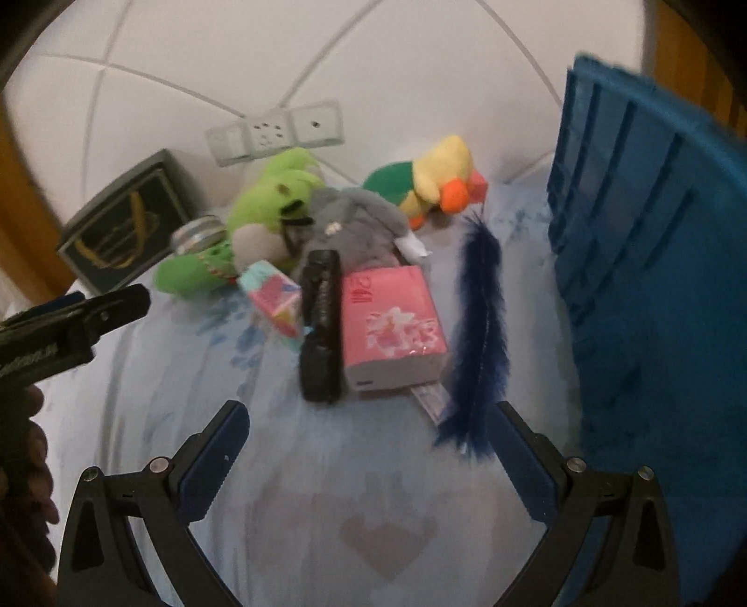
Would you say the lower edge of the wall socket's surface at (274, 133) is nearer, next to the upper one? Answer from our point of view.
No.

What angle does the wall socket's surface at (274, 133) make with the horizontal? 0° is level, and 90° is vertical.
88°.

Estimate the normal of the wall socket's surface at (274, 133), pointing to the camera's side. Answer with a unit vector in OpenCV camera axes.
x=0.02, y=0.79, z=-0.62

